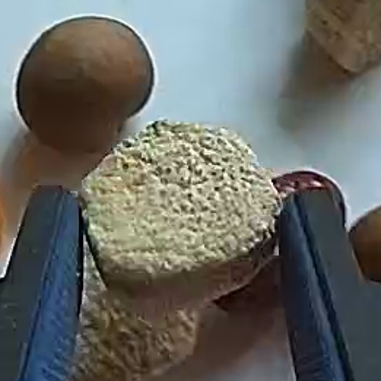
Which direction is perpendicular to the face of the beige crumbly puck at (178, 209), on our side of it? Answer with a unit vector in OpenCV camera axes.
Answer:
[-0.01, -0.49, -0.87]
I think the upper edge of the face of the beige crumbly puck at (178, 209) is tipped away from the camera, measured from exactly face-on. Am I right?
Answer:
yes
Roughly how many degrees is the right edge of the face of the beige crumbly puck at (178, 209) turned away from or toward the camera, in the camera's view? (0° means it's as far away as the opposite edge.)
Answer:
1° toward the camera
